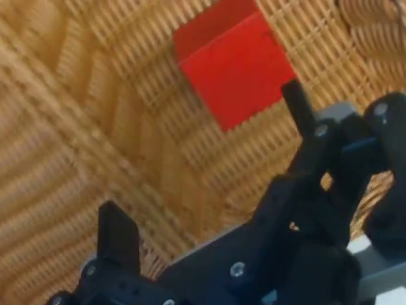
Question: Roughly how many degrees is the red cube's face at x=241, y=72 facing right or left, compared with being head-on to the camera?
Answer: 5° right

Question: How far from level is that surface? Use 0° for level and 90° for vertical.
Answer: 5°

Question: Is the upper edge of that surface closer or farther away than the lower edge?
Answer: closer

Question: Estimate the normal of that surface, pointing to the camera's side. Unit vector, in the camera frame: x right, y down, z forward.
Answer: [0.02, 0.50, -0.87]

